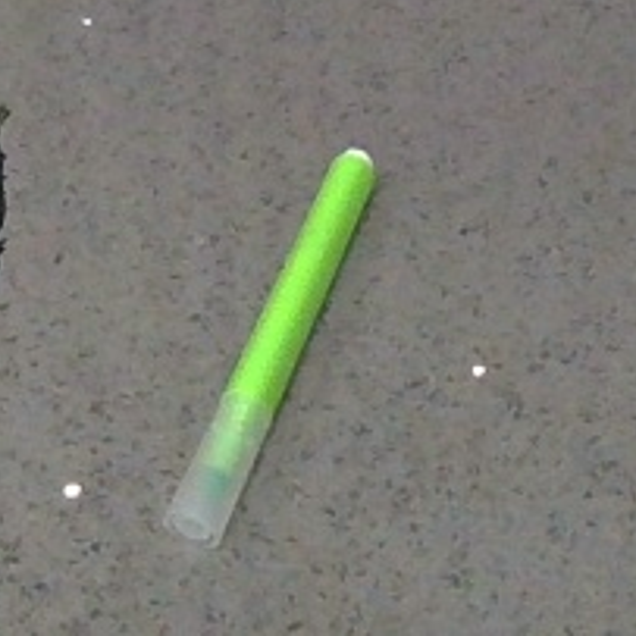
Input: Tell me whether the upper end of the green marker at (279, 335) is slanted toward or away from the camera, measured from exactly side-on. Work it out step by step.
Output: Ends: upper (362, 152); lower (187, 538)
Axis, lower to upper (right, down, forward): (0.35, -0.79, 0.50)
Result: away from the camera
